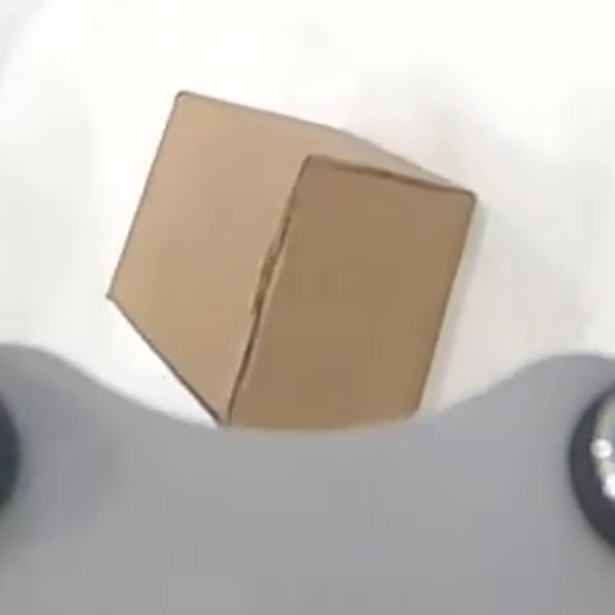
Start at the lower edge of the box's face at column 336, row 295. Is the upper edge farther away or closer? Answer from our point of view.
Closer
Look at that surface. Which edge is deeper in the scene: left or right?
Right
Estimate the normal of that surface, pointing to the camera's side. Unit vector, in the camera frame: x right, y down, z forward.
[0.52, 0.38, -0.76]
